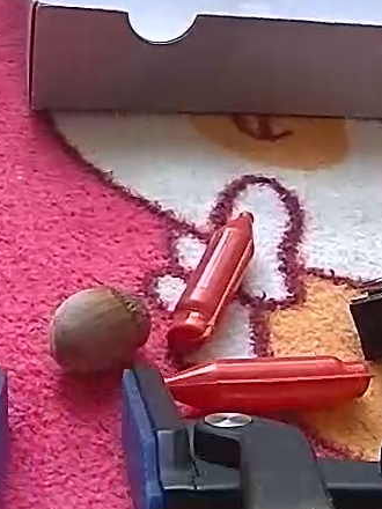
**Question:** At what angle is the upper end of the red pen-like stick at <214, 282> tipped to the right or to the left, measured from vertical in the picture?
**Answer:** 27° right

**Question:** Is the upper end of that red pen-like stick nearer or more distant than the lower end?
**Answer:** More distant

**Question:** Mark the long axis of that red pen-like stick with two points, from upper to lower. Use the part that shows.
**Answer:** <249, 213> and <179, 350>

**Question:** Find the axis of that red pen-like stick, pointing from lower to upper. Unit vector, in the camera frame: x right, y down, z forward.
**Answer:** (0.35, -0.63, 0.69)

